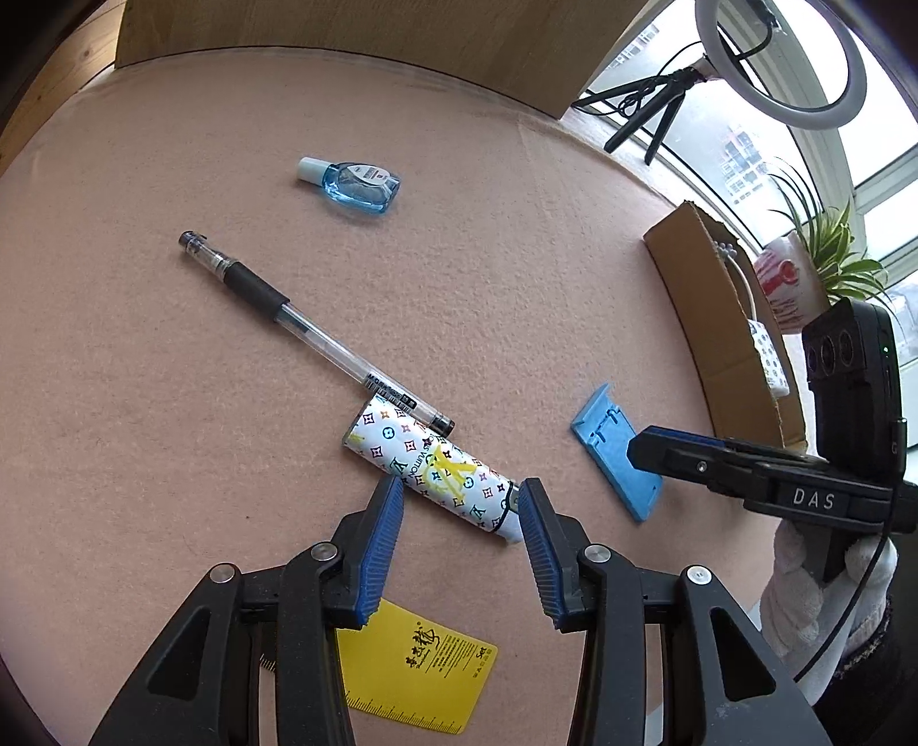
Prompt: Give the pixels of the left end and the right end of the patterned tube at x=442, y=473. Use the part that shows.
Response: x=359, y=413 and x=529, y=529

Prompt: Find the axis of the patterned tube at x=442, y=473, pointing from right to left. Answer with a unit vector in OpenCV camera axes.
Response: [-0.79, -0.60, -0.11]

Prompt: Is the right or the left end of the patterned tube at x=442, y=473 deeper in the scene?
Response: right

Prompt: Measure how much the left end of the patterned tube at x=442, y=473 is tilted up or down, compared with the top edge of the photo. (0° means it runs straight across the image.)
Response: up by 34°

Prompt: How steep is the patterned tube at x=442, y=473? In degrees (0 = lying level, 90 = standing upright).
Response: 2°

